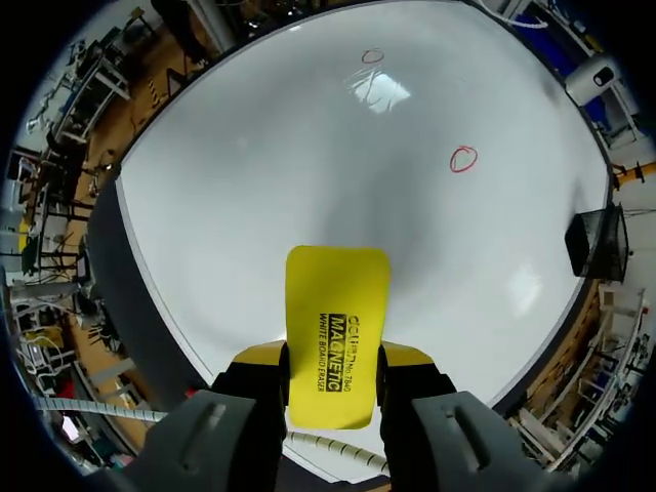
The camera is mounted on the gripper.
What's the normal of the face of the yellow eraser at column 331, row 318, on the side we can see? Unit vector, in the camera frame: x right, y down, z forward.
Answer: x=0.02, y=-0.11, z=-0.99
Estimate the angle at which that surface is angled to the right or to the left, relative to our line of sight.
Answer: right by 2 degrees
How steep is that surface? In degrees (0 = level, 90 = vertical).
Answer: 7 degrees
